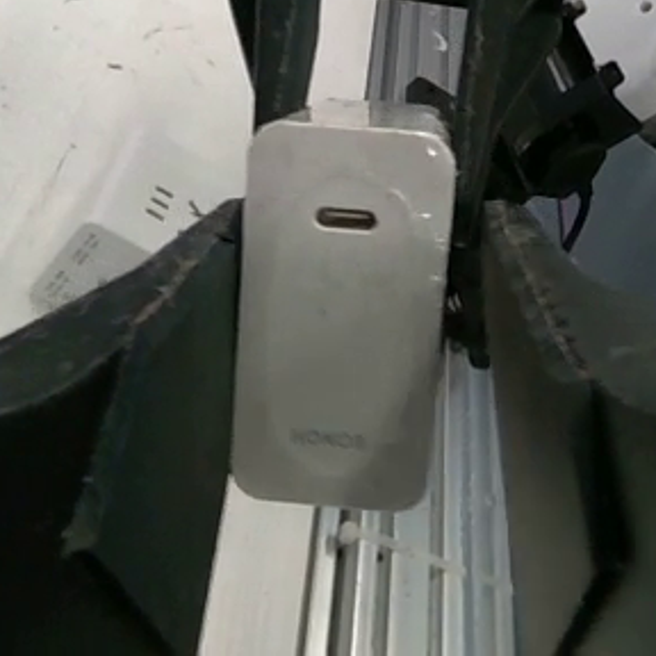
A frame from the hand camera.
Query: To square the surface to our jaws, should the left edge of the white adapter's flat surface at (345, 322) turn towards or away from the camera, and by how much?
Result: Turn it 3 deg towards the camera.
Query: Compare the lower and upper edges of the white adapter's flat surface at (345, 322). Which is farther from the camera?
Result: Lower.
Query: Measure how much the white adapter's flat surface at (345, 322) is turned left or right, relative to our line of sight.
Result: 7 deg left.
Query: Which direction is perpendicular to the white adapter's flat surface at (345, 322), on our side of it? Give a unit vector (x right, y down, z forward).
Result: x=-0.13, y=0.30, z=-0.94
